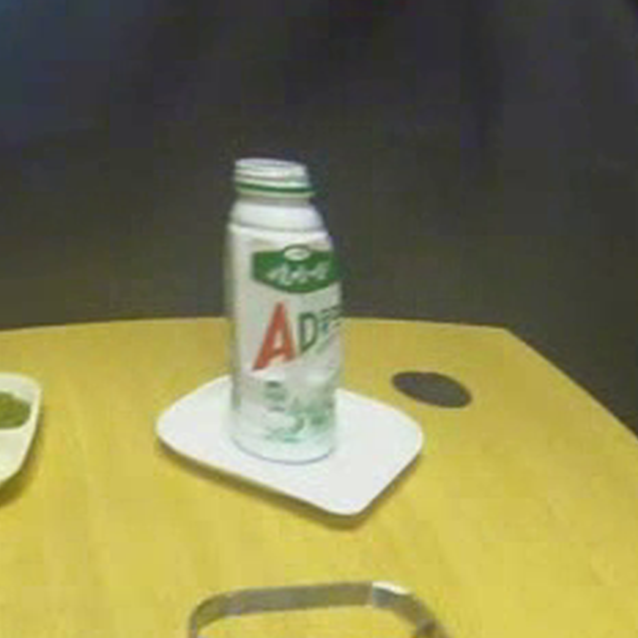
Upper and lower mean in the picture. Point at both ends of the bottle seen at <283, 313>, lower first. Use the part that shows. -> <277, 470> and <274, 161>
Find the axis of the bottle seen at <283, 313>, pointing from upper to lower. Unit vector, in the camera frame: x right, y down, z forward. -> x=-0.08, y=0.98, z=0.17
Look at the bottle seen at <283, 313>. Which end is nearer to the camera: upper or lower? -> The upper end
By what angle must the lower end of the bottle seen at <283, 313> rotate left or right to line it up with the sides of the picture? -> Turn it 1 deg left
